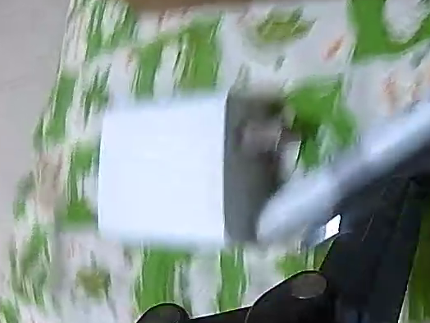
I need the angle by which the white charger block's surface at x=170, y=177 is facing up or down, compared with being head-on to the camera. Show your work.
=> Normal (right, down, forward): (-0.58, -0.15, -0.80)
Result: Up by 9 degrees.
